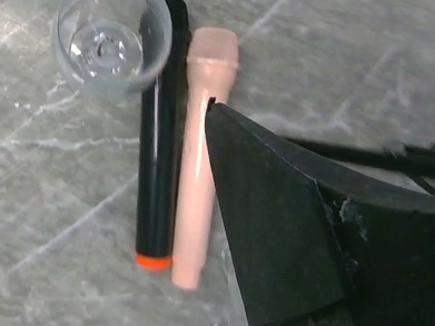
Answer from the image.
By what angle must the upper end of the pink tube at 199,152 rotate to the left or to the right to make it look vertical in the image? turn it 5° left
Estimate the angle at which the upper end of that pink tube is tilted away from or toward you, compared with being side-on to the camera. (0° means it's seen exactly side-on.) 11° toward
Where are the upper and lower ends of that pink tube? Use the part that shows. 210,27 and 185,289
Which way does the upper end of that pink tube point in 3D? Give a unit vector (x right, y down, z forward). (0.12, -0.97, -0.19)
